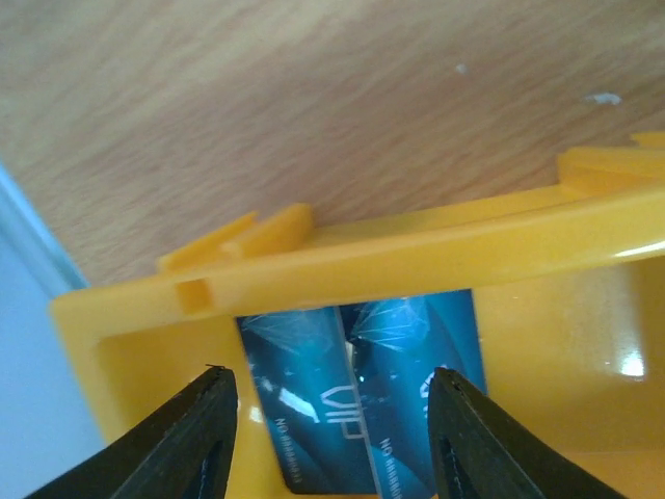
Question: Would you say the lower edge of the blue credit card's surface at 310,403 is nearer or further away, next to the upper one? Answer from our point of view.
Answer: further away

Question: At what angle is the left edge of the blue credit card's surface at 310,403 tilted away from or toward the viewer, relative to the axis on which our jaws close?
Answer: 19 degrees away from the viewer

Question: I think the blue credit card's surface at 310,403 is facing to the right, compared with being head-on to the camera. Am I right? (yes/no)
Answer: no

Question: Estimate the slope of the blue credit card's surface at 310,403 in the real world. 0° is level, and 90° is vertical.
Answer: 8 degrees

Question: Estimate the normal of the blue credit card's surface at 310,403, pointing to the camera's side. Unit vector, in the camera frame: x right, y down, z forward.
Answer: x=-0.33, y=0.28, z=-0.90

